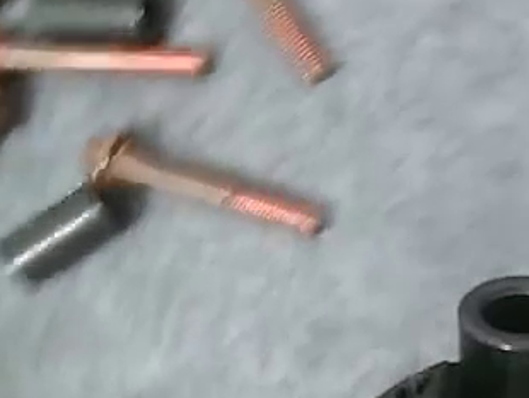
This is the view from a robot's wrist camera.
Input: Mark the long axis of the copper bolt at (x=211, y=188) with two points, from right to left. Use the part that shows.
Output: (x=323, y=222) and (x=85, y=151)
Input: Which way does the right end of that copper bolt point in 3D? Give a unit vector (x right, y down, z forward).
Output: [0.91, 0.28, -0.31]
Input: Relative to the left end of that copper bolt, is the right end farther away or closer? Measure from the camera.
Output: Closer
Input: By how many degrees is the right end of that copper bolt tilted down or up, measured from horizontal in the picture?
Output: Down by 17 deg
